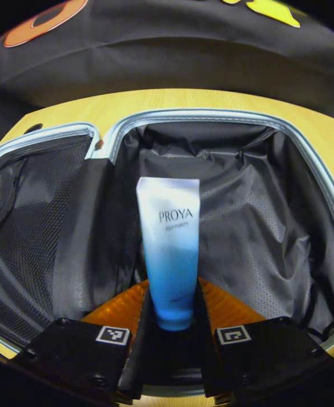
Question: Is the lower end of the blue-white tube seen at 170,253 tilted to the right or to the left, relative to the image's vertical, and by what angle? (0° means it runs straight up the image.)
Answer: 3° right

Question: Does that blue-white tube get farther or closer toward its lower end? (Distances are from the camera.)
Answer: farther

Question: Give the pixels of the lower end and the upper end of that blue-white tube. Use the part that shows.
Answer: 175,330 and 166,175

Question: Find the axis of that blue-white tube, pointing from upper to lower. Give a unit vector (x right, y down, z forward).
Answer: (0.04, 0.95, 0.29)

